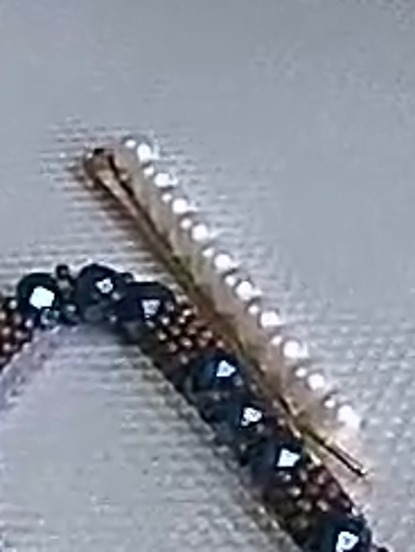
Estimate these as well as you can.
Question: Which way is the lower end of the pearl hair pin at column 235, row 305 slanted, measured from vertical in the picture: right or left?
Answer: right

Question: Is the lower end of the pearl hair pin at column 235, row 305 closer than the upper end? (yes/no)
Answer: yes

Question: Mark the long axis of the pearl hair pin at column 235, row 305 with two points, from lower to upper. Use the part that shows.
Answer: column 364, row 470 and column 106, row 139

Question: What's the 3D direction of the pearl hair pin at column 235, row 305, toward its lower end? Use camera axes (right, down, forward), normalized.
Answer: [0.49, 0.63, -0.60]

